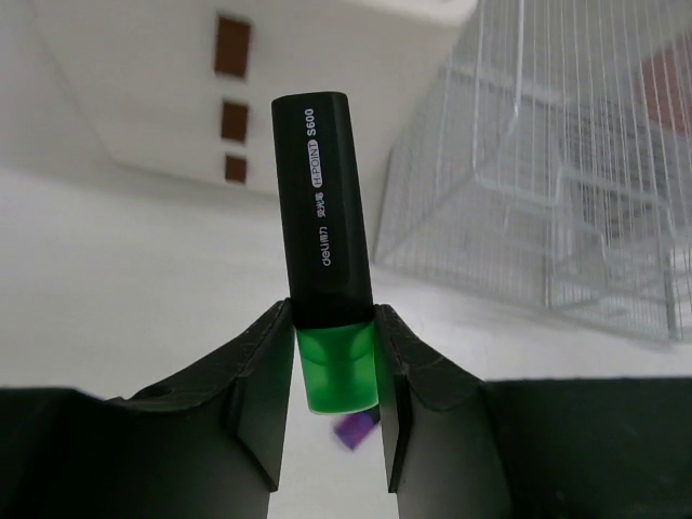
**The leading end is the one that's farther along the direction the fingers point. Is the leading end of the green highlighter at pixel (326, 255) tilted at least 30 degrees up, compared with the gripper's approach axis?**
yes

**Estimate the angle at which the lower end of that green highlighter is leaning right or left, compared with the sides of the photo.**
7 degrees right

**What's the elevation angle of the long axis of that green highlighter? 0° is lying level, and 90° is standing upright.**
22 degrees

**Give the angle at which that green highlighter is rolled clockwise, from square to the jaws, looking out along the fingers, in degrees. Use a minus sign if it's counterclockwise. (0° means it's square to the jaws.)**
-9

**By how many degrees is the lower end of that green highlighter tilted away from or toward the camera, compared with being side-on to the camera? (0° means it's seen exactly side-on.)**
6 degrees away

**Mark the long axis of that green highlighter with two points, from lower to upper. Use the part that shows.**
(347, 413) and (305, 93)

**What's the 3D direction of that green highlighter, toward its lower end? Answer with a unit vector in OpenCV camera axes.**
[0.12, 0.99, 0.11]

